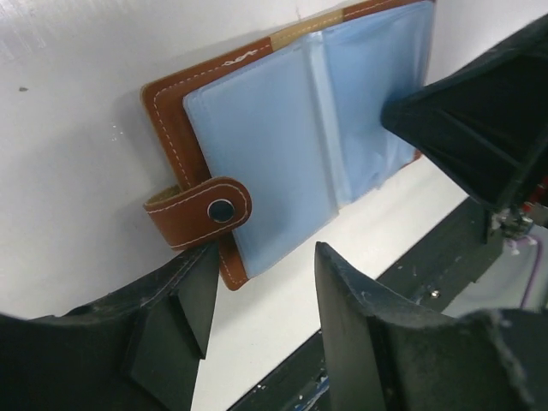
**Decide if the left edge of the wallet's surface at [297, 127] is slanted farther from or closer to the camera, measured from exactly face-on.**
Closer

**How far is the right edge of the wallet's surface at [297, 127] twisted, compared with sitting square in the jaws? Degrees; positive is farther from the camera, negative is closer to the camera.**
36

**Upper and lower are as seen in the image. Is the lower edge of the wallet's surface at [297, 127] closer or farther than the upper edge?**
Farther

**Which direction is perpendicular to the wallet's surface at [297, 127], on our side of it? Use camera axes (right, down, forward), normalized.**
x=0.56, y=0.34, z=-0.75

